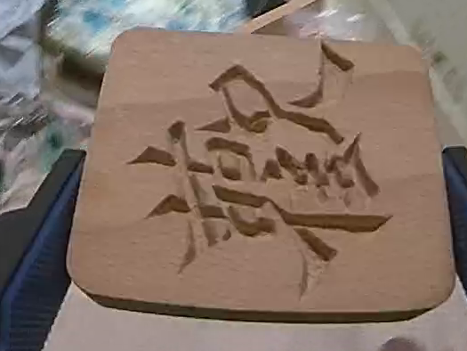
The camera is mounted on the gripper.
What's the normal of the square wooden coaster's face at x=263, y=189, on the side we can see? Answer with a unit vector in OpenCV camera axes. x=0.03, y=-0.40, z=-0.92
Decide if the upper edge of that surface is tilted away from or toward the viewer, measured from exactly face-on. away from the viewer
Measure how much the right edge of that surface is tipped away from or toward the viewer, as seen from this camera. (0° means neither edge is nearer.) away from the viewer by 5 degrees
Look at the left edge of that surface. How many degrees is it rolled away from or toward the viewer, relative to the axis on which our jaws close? toward the viewer by 3 degrees
